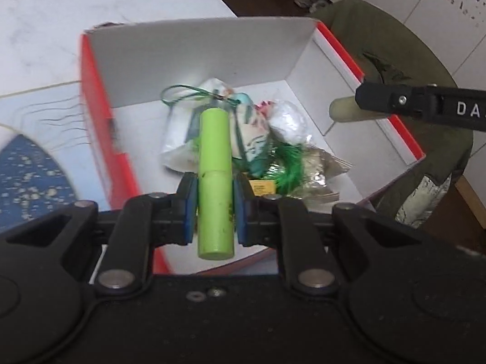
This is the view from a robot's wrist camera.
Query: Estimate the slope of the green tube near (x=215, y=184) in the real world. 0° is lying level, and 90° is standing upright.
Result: 5 degrees
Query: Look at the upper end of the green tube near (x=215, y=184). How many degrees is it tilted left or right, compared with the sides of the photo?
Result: 0 degrees
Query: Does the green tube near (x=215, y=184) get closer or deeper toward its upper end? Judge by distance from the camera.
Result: deeper
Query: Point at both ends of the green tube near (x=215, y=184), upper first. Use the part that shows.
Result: (x=215, y=108) and (x=214, y=260)
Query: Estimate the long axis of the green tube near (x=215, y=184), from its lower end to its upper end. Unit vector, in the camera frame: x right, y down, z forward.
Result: [-0.05, -0.84, 0.54]
